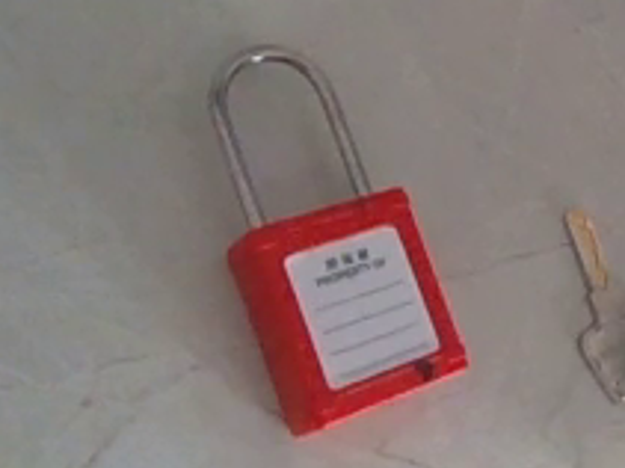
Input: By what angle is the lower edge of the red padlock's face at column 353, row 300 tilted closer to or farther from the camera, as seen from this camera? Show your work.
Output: Normal (right, down, forward): [0.29, -0.24, -0.93]
Result: closer to the camera by 12°
